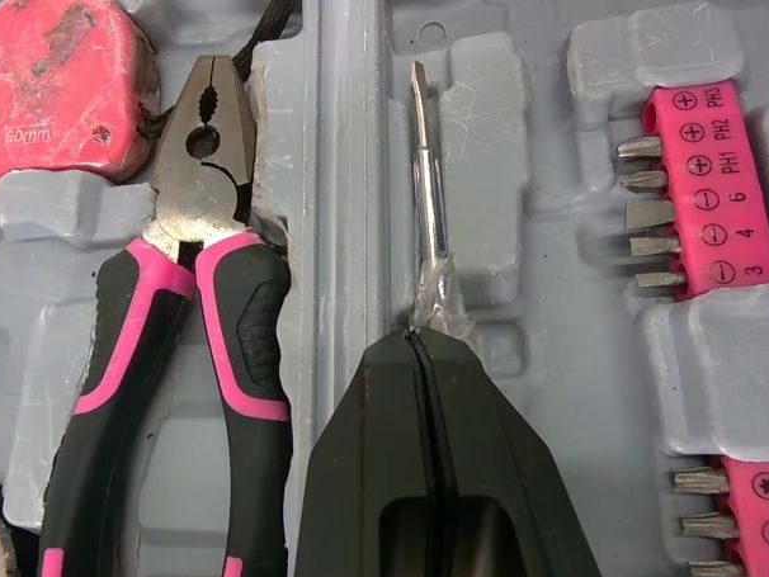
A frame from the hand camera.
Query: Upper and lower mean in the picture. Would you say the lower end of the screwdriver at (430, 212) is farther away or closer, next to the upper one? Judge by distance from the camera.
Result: Closer
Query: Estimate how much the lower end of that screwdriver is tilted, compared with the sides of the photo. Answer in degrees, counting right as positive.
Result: 4
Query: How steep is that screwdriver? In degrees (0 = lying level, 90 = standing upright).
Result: 4°
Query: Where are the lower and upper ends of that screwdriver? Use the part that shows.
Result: (439, 352) and (420, 60)
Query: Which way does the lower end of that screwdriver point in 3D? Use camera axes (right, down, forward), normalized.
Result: (0.03, 0.94, -0.34)
